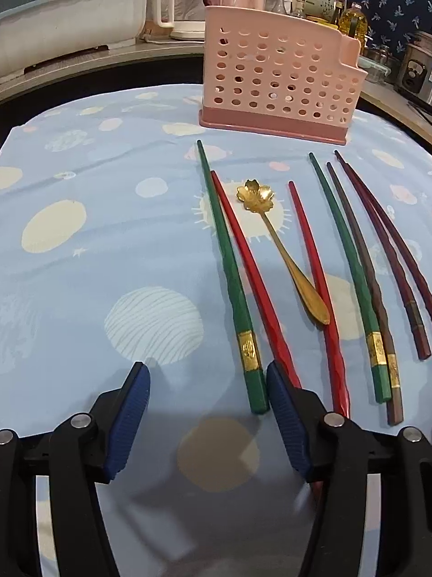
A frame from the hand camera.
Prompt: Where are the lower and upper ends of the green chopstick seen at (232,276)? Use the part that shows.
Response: (261,413) and (198,140)

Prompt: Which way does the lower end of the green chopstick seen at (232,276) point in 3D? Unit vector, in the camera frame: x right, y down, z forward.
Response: x=0.15, y=0.82, z=-0.55

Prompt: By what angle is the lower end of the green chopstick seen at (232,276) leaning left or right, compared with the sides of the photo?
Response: 13 degrees right

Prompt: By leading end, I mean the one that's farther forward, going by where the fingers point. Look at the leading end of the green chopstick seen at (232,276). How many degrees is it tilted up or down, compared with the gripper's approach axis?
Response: 42 degrees up

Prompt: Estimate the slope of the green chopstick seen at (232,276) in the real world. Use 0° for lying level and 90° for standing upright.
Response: 1 degree

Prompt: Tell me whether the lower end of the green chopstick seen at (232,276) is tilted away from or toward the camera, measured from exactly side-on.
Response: Toward the camera

